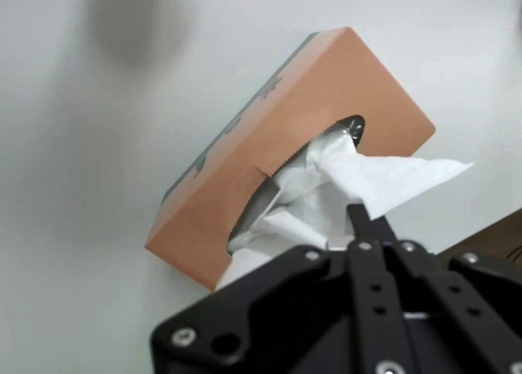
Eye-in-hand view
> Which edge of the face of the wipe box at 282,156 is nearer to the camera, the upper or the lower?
upper
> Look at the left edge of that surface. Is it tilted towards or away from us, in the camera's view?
towards
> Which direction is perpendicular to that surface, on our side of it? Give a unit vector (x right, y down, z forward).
x=0.09, y=0.34, z=-0.94
